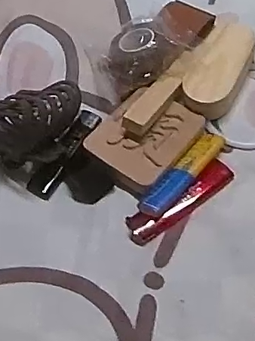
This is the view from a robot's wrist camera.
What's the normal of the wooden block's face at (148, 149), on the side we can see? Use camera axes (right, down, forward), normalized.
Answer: (-0.04, -0.49, -0.87)
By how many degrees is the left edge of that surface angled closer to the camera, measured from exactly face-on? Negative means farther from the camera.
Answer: -1
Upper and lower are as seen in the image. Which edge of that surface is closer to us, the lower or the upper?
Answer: Lower
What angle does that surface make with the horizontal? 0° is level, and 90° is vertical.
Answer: 6 deg
